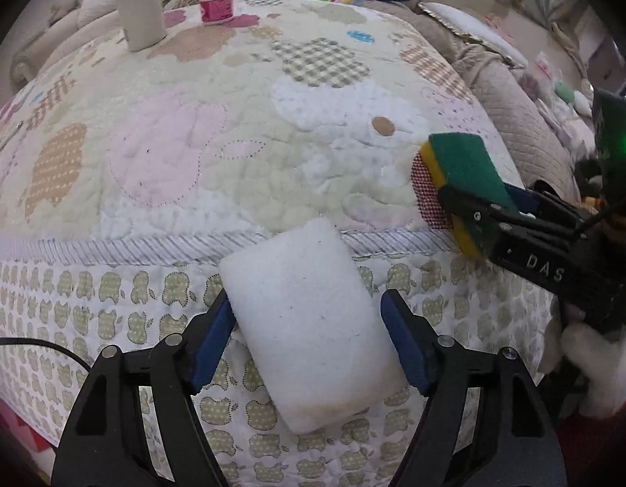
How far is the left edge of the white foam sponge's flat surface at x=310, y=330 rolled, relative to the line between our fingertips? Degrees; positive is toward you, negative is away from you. 1
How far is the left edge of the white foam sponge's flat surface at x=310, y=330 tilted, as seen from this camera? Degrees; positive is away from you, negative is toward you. -2
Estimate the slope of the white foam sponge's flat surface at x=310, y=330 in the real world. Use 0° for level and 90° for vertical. 7°
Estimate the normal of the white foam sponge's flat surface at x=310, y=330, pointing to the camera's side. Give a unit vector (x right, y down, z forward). (0.04, -0.33, -0.94)
